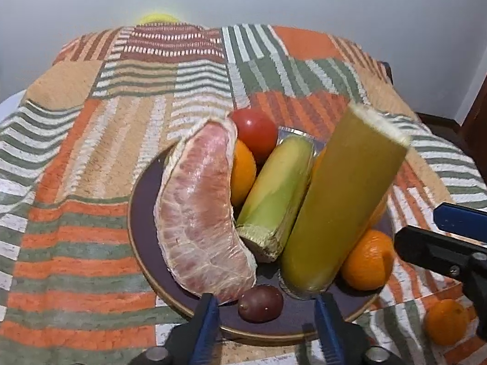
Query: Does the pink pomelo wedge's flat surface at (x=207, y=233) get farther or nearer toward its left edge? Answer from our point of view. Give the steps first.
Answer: Normal (right, down, forward): x=0.26, y=-0.20, z=-0.94
Result: nearer
